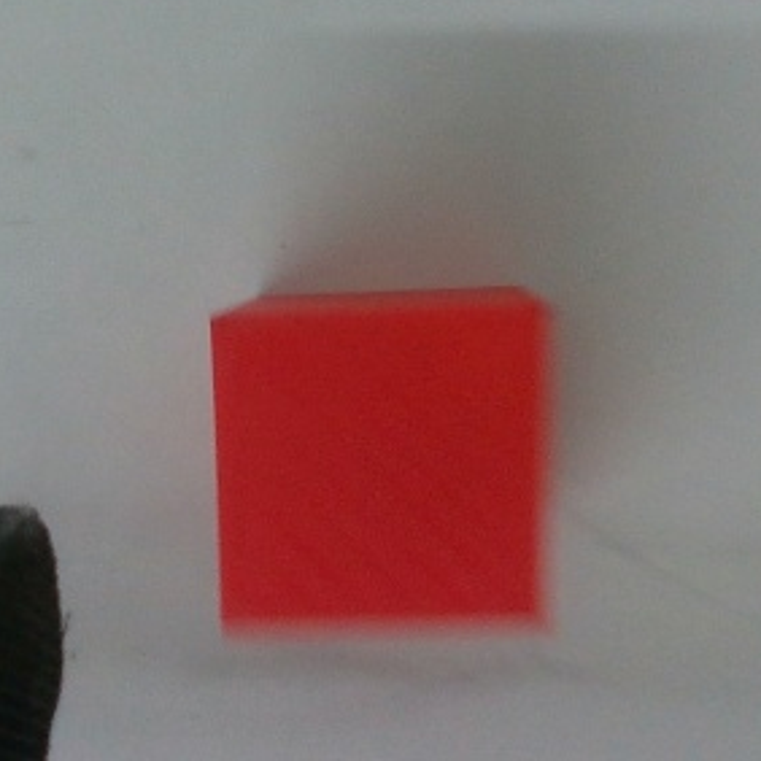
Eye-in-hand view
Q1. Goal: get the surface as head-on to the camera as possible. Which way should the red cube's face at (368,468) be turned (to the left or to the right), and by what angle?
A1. turn it 1 deg left

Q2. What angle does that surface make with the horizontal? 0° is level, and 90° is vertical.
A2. 3 deg

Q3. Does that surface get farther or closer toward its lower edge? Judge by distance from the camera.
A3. farther

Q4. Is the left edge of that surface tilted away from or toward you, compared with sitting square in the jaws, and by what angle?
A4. 1 deg toward

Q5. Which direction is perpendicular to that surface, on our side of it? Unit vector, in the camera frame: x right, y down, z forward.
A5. (0.02, 0.14, -0.99)

